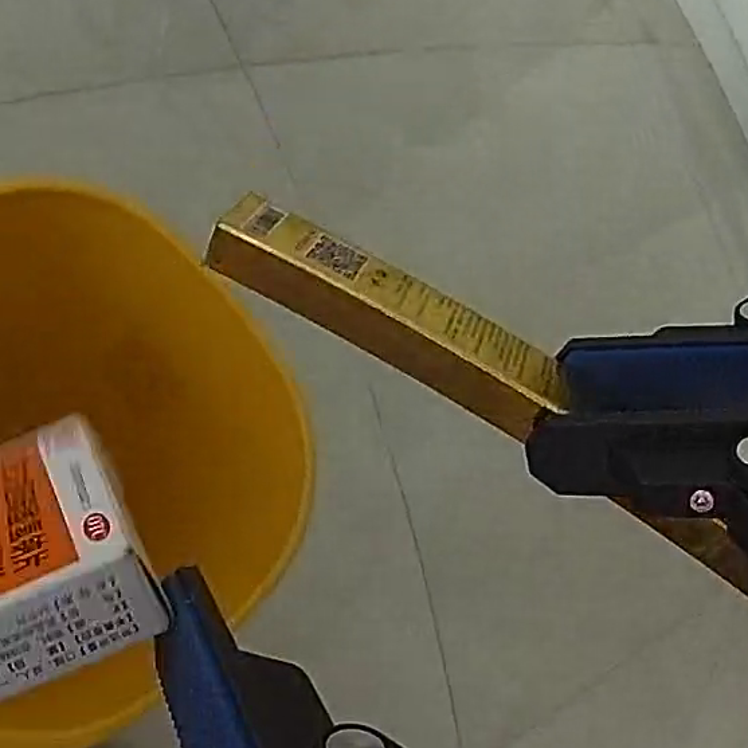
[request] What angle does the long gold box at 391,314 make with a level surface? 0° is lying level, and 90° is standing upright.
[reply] 20°
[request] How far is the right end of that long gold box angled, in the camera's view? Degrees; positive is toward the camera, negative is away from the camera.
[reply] 0
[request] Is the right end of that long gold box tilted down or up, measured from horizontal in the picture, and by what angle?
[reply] 31° down
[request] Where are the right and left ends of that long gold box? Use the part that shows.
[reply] 557,419 and 217,218
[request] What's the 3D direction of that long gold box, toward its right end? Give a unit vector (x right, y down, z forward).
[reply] (0.87, 0.50, 0.01)
